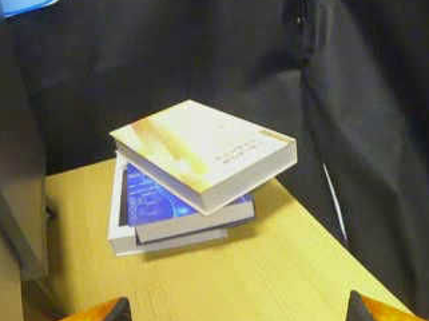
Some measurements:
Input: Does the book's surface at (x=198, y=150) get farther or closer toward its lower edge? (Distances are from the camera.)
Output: Closer.
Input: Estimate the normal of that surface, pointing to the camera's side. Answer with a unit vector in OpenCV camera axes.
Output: x=-0.21, y=-0.81, z=-0.55
